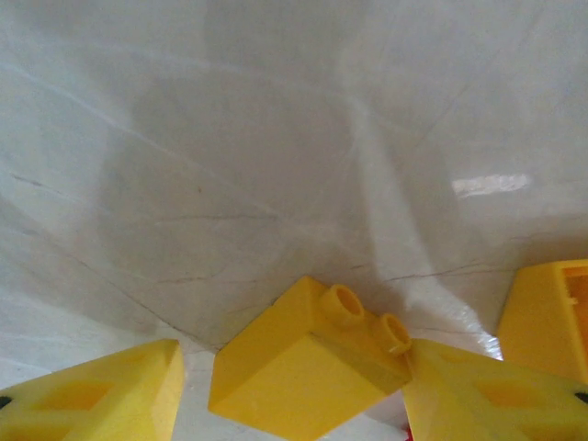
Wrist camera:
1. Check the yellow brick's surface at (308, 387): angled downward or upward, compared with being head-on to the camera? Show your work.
Normal (right, down, forward): (0.03, 0.54, -0.84)
Result: Downward
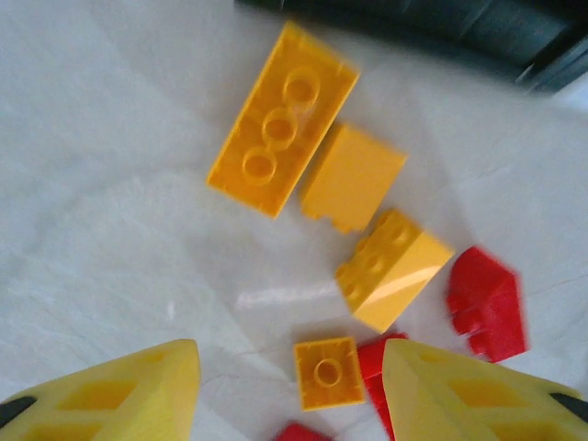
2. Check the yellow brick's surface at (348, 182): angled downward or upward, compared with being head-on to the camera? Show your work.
Normal (right, down, forward): (0.11, 0.36, -0.93)
Result: Downward
